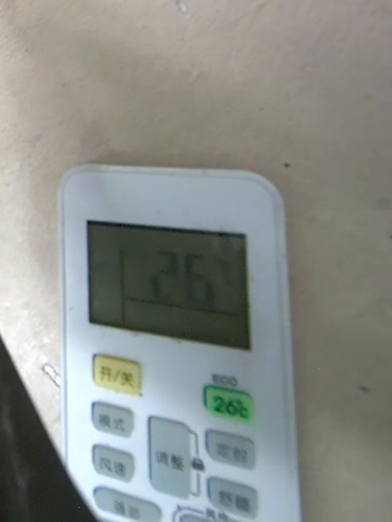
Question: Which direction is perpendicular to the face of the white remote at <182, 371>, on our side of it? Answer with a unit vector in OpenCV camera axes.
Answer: x=0.03, y=0.18, z=-0.98

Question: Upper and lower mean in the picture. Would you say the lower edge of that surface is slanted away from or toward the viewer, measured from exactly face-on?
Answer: away

